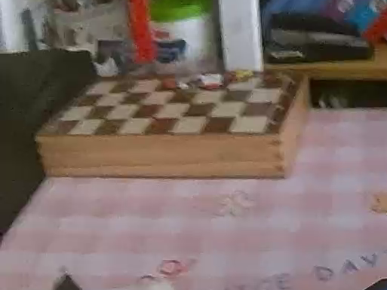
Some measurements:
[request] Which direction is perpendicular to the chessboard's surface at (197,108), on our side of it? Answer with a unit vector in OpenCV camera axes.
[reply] [-0.19, -0.86, -0.47]
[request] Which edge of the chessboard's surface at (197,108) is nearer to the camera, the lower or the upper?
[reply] lower
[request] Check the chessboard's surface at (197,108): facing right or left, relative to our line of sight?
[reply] left
